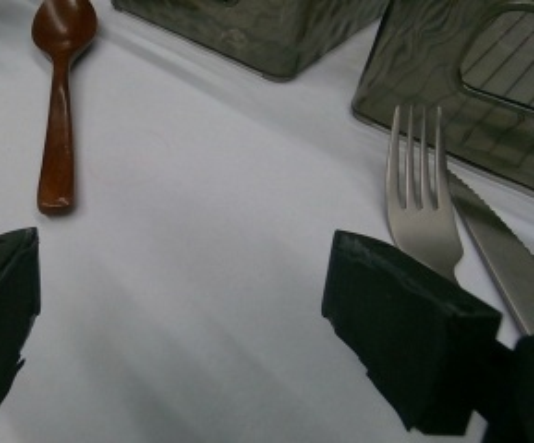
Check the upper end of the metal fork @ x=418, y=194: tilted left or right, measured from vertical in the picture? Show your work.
Ends: upper x=396, y=107; lower x=440, y=283
Result: Left
